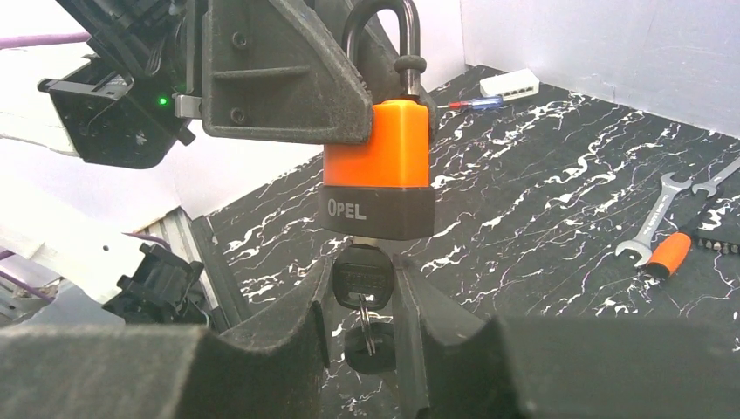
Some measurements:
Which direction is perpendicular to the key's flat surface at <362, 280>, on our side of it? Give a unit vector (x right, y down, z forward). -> (-0.29, 0.03, -0.96)
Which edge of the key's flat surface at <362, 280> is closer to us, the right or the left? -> the right edge
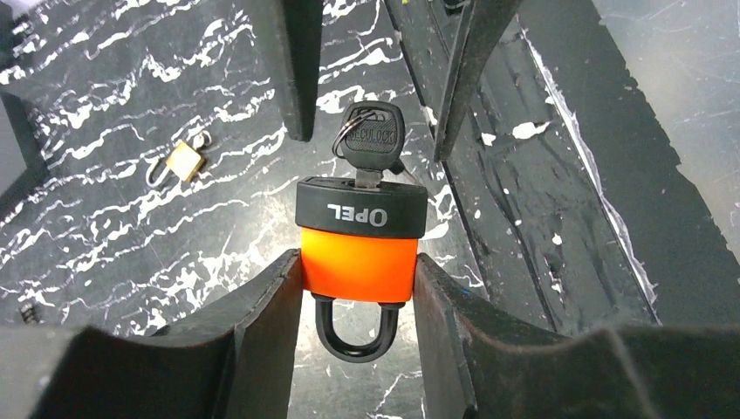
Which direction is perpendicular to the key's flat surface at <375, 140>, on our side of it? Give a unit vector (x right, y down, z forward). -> (-0.03, 0.05, -1.00)
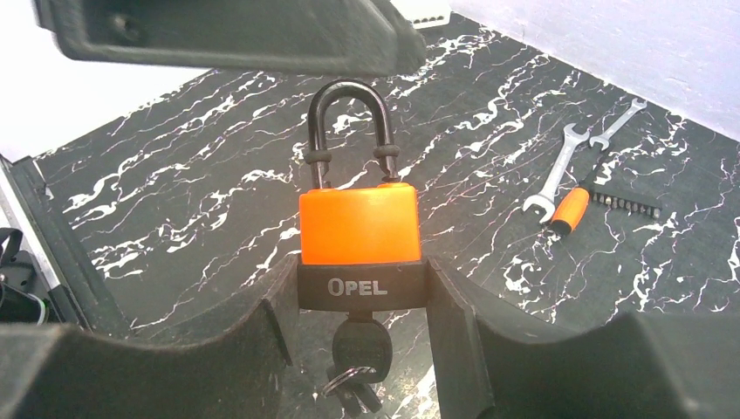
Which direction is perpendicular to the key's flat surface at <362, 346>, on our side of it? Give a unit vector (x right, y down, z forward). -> (-0.19, -0.01, -0.98)
